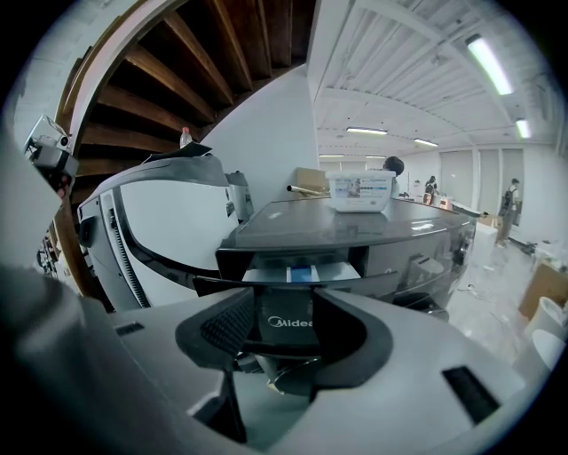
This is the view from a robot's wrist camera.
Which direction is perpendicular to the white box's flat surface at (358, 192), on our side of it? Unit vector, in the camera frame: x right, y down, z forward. x=-0.33, y=0.38, z=-0.86
